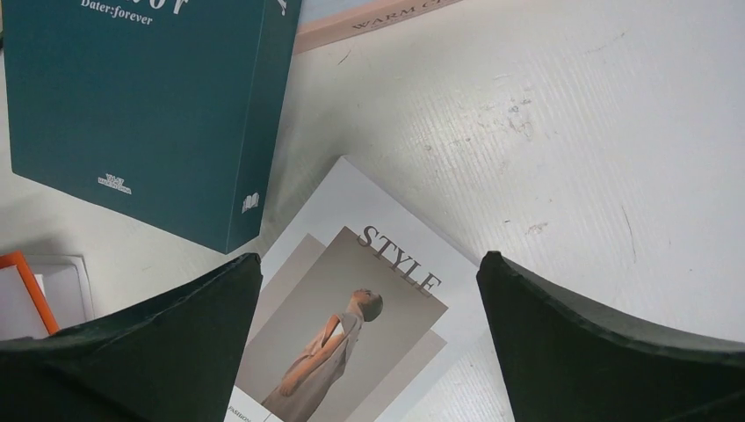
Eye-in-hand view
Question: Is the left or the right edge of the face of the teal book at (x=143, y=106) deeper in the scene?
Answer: Left.

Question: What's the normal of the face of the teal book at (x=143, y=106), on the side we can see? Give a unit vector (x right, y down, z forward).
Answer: x=-0.23, y=0.24, z=-0.94

